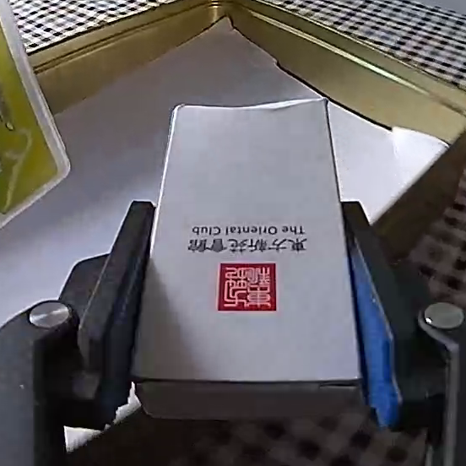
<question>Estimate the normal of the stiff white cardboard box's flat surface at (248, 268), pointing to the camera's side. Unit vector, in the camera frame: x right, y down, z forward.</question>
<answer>x=-0.05, y=-0.57, z=-0.82</answer>
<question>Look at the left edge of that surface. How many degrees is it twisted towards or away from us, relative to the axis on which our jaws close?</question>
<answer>Away from us by 2°.</answer>
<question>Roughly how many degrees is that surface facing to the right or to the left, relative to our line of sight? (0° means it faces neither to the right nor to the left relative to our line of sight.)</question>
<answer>To the left by 2°.</answer>
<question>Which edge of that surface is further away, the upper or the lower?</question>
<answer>The upper edge.</answer>
